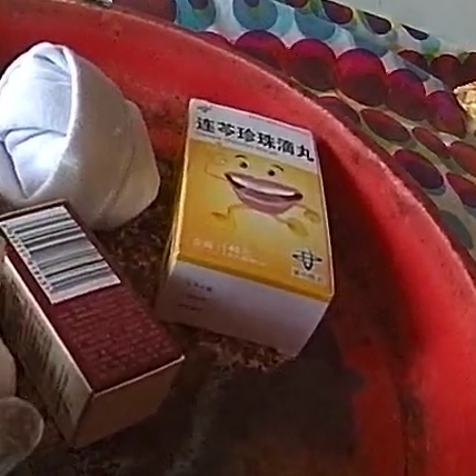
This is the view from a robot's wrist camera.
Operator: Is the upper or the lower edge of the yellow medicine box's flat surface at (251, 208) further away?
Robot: The upper edge.
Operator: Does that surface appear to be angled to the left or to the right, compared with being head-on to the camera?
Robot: To the right.
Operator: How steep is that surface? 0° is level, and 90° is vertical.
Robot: 2 degrees.
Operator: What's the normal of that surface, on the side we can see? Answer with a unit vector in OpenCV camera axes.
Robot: x=0.31, y=-0.70, z=-0.64
